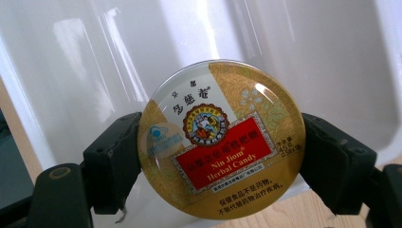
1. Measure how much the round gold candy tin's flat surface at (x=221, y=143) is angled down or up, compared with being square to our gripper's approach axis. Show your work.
Normal (right, down, forward): x=-0.01, y=0.22, z=-0.98
Fingers: x=-0.01, y=-0.30, z=0.96
Result: 4 degrees up
